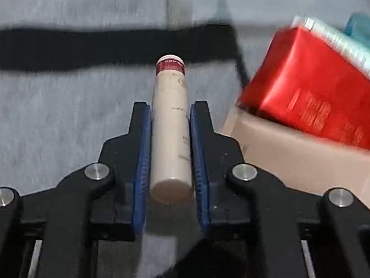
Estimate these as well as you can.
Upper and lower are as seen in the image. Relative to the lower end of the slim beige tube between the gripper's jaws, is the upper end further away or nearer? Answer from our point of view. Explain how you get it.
Ends: upper (x=170, y=54); lower (x=171, y=203)
Axis, lower to upper (right, down, forward): [-0.04, -0.68, 0.73]
Result: further away

